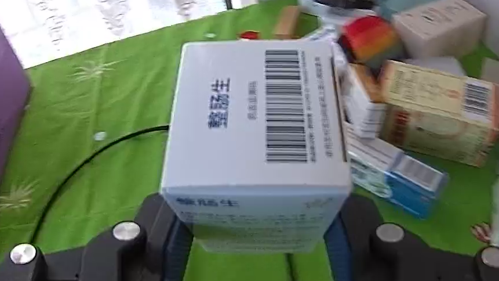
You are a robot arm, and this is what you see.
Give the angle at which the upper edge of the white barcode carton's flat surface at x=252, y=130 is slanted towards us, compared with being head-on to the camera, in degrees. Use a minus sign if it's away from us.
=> -26
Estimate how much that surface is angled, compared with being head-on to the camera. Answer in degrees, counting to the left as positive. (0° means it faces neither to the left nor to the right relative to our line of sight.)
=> 3
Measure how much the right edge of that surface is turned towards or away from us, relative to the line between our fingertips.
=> towards us by 2°
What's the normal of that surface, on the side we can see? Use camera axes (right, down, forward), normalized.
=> [-0.05, -0.42, -0.91]
